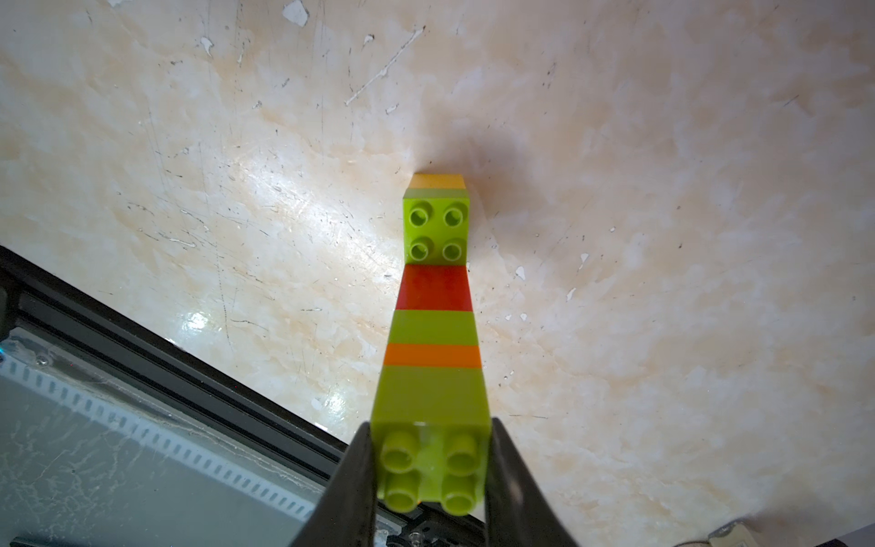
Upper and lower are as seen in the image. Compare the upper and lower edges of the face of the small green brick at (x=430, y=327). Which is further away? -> the upper edge
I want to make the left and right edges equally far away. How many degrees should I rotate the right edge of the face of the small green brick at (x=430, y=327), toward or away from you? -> 0 degrees
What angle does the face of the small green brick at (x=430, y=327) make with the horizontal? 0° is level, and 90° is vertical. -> 88 degrees
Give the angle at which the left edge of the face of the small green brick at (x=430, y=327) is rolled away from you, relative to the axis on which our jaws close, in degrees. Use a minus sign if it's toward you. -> 1
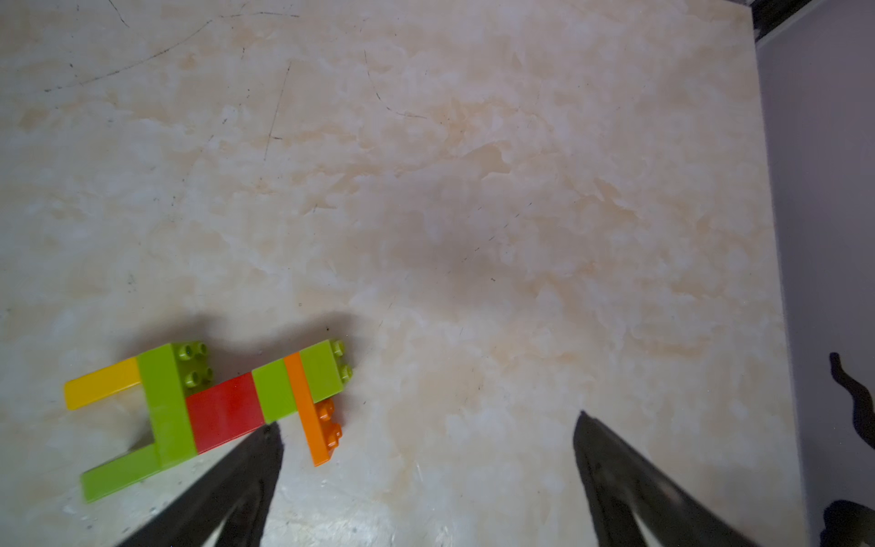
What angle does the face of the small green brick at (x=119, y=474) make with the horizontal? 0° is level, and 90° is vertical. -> 6 degrees
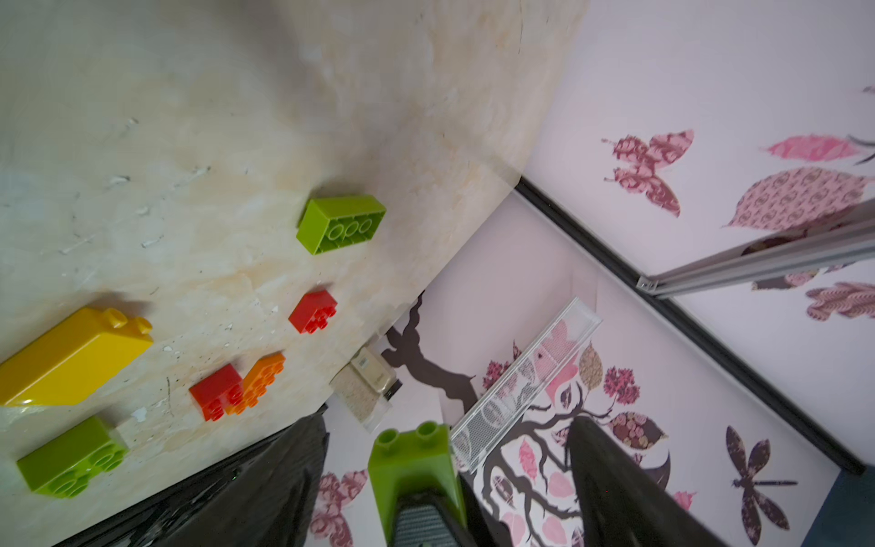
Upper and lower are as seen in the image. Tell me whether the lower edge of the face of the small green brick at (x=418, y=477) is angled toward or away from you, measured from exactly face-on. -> away from me
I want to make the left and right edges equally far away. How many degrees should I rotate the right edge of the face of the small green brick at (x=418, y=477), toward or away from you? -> turn it toward me by 1 degree
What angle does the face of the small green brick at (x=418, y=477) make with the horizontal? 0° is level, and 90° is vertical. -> 69 degrees
